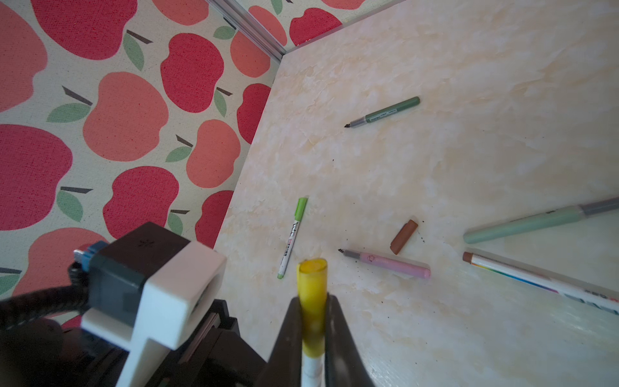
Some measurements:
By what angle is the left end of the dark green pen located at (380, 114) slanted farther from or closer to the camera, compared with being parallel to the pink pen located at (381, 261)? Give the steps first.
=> Ends: left (345, 127); right (420, 99)
Axis, right to left (right, down, forward): [-0.72, 0.10, 0.69]
Other ends: left (338, 250); right (430, 275)
Other axis, right to left: [-0.71, -0.04, 0.70]
Result: Closer to the camera by 3°.
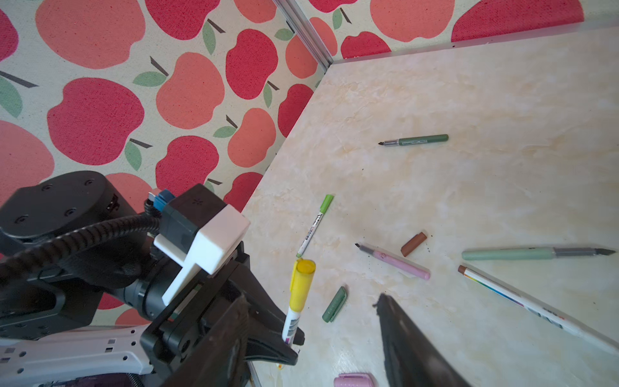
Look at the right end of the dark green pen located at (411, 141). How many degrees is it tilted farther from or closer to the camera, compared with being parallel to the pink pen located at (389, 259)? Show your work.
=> Ends: right (448, 137); left (378, 144)
Axis, left to right (right, down, forward): [0.70, 0.07, -0.71]
Other ends: right (429, 277); left (355, 244)
Other axis, left to right: [0.67, 0.18, -0.72]
Result: Farther from the camera by 2°.
